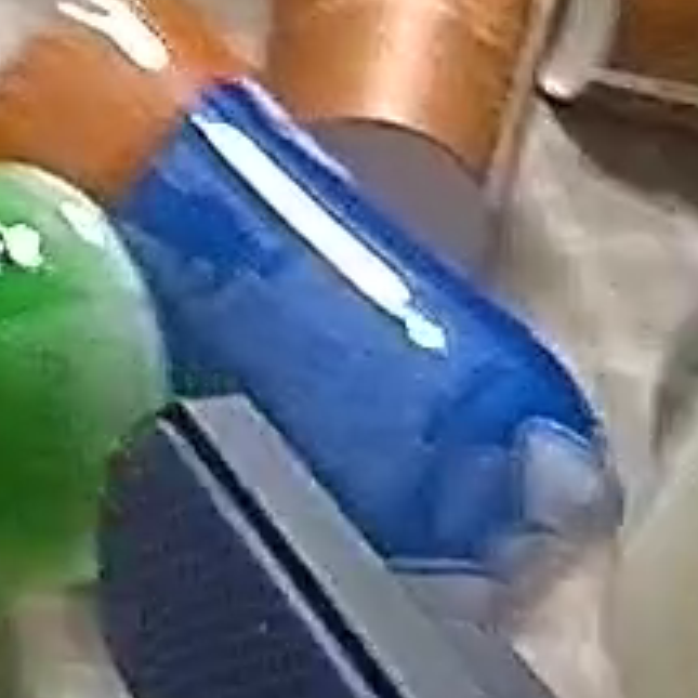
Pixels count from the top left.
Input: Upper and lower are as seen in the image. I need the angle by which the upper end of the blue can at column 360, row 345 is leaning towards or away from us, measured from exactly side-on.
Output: 17° away
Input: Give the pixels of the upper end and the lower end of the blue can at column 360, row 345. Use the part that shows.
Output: column 159, row 144 and column 554, row 548
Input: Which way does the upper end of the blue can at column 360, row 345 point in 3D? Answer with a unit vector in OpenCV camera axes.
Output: x=-0.68, y=-0.67, z=0.29
